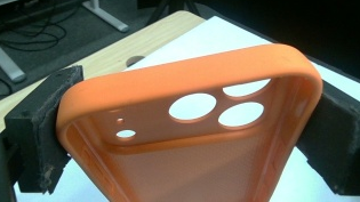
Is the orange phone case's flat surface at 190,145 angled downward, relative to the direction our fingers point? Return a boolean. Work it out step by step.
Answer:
Normal (right, down, forward): (0.13, 0.72, -0.68)
Fingers: (-0.08, -0.43, 0.90)
Result: True
